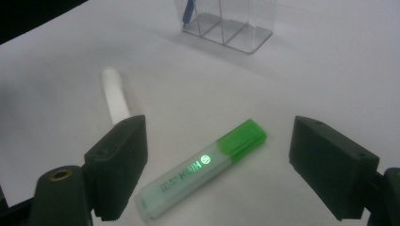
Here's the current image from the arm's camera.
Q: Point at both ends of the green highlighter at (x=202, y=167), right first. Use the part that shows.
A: (x=261, y=127) and (x=138, y=210)
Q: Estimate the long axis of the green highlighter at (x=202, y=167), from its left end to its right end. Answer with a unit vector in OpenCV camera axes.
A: (0.83, -0.50, 0.23)
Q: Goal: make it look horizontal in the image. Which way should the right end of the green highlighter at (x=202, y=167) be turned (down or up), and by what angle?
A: Turn it 34° down
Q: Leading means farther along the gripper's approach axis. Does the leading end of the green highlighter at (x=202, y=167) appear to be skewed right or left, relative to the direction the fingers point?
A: Right
